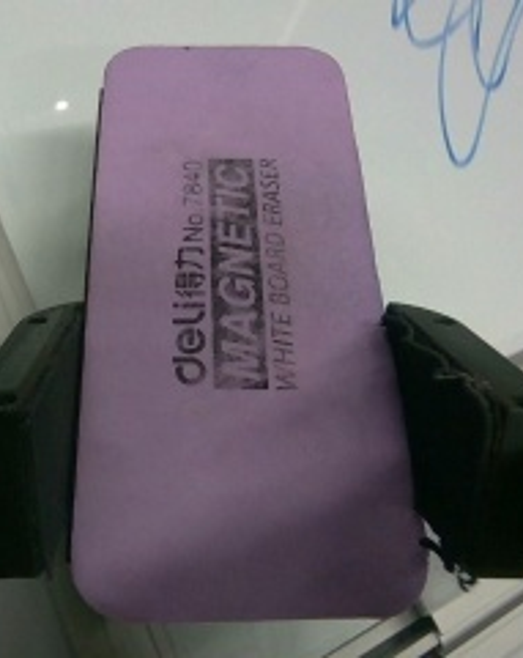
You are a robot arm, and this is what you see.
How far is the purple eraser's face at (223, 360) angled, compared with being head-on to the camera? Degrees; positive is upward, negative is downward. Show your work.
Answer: Normal (right, down, forward): [0.15, -0.39, -0.91]
Result: 20
